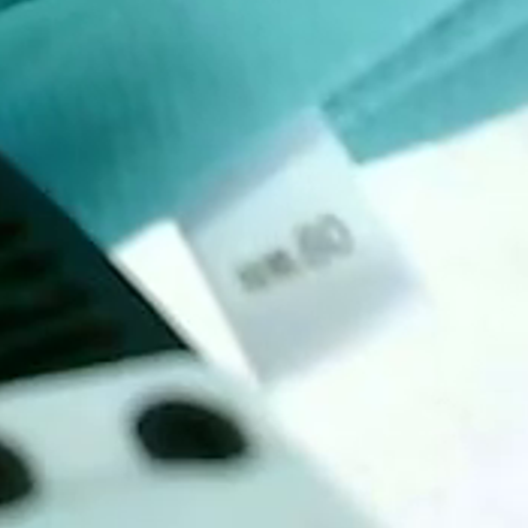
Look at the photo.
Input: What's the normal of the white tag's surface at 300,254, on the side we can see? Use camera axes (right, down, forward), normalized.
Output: [0.31, 0.63, -0.71]
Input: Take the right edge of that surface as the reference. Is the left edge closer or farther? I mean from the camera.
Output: closer
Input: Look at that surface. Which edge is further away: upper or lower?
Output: lower
